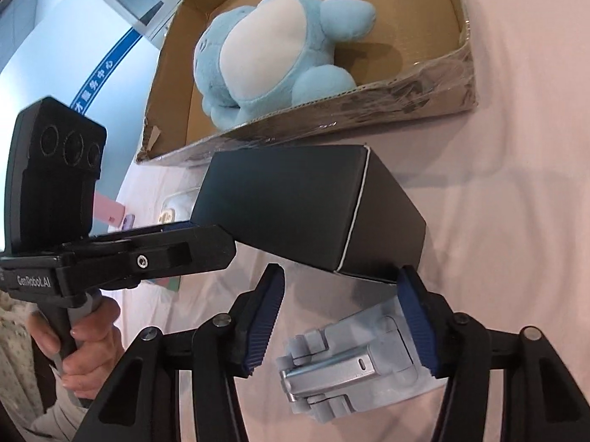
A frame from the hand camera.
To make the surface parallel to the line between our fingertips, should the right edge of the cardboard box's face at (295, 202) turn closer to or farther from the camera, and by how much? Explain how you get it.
Normal (right, down, forward): (-0.60, -0.26, -0.75)
Line between the fingertips: (0.99, 0.01, -0.16)
Result: turn it 29° farther from the camera
